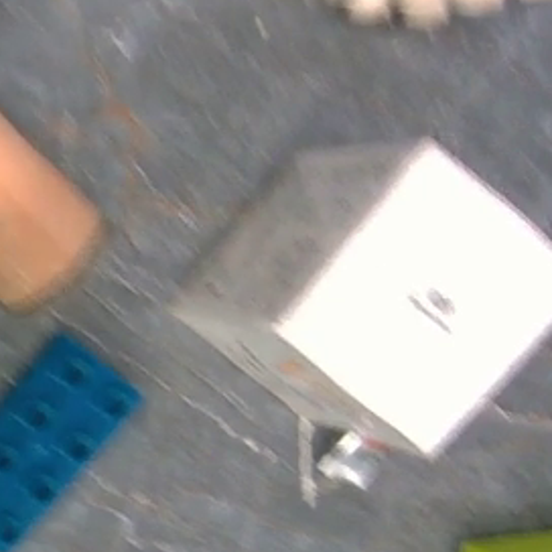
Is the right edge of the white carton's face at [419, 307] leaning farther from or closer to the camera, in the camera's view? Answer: Farther from the camera.
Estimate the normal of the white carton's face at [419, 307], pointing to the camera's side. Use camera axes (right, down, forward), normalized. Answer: [0.55, 0.09, -0.83]
